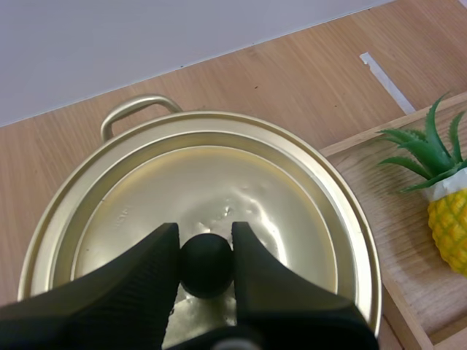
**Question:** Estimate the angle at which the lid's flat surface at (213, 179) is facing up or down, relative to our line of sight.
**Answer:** 16° up.

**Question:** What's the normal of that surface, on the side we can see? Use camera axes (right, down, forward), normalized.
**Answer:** (-0.03, -0.28, -0.96)

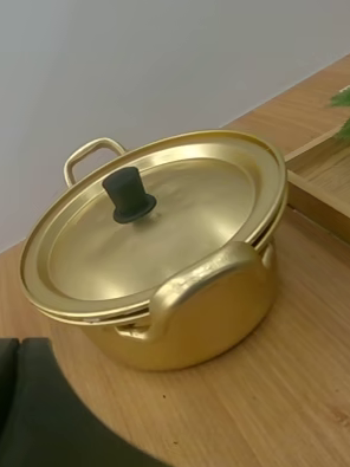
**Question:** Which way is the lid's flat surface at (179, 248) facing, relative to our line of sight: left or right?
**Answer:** Left.

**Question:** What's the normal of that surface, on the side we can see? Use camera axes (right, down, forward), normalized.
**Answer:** (-0.37, -0.77, -0.53)

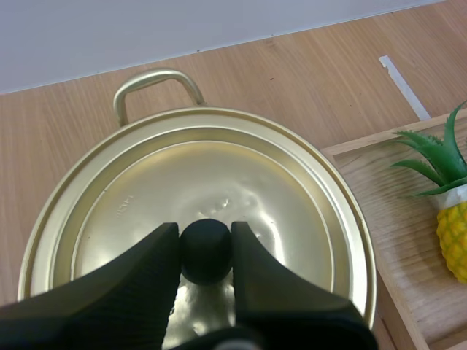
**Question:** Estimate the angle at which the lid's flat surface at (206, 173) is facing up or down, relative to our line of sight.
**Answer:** 23° up.

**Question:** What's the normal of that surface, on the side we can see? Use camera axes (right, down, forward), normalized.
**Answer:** (0.02, -0.38, -0.93)

